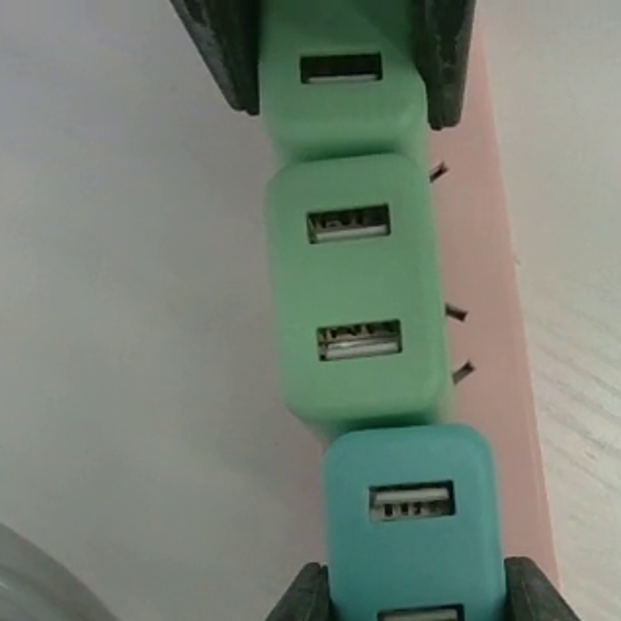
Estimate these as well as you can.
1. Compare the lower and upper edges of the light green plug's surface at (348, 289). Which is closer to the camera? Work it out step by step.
Normal (right, down, forward): (-0.15, -0.27, -0.95)
Result: Lower
